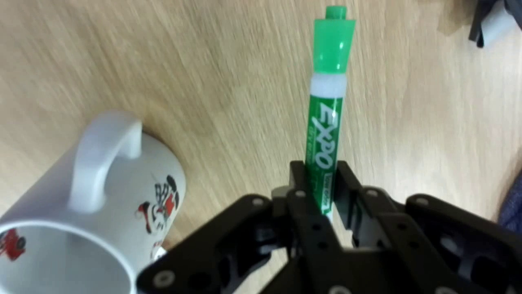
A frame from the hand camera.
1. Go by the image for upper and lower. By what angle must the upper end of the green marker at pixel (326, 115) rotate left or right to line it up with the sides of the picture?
turn it 6° left
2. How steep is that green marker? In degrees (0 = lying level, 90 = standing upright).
9°
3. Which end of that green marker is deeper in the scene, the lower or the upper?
lower
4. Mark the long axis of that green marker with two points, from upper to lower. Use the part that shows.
(338, 6) and (315, 216)
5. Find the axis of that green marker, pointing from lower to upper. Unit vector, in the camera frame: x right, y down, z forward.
x=0.03, y=-0.93, z=-0.36
